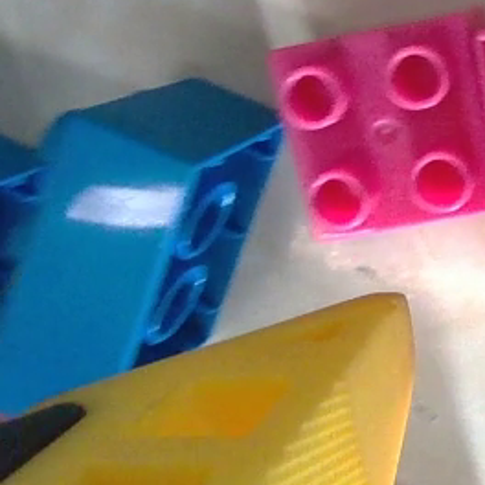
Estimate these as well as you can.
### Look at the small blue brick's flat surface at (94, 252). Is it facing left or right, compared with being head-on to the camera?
Left

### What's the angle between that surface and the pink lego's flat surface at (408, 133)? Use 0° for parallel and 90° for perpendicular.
2 deg

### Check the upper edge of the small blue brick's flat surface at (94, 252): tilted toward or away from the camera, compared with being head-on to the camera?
Toward the camera

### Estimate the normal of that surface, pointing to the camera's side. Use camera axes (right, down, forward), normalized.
(-0.42, 0.35, -0.84)

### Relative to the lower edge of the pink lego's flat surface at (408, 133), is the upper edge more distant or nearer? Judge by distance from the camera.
Nearer

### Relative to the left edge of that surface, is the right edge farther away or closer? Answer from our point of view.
Closer

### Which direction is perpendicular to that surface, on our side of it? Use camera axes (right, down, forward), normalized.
(-0.44, 0.31, -0.84)

